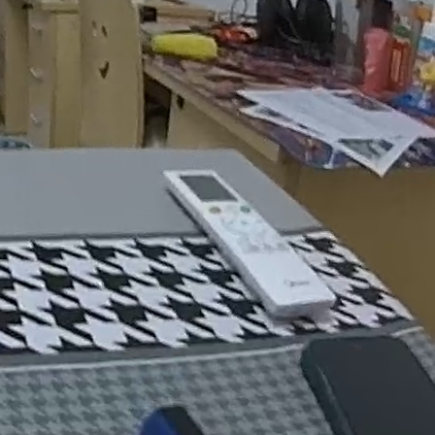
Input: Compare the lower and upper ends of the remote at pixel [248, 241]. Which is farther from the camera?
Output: Upper.
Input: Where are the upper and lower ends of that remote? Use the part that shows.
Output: [175, 162] and [317, 324]
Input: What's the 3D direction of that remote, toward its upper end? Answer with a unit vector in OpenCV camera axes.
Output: (-0.44, -0.47, 0.77)
